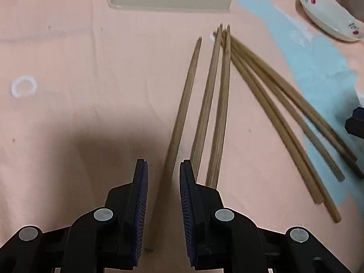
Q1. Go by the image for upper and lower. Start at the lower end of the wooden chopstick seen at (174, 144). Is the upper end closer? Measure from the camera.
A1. No

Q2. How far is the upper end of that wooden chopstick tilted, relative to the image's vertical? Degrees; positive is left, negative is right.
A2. -14

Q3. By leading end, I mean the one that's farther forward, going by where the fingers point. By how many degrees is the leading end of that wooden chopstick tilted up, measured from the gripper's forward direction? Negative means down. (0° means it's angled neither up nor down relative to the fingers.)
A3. 32

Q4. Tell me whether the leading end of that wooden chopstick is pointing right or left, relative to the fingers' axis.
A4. Right

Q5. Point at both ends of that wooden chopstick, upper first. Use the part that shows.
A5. (199, 37) and (147, 250)

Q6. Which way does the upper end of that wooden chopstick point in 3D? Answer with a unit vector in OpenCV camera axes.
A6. [0.18, -0.79, 0.58]

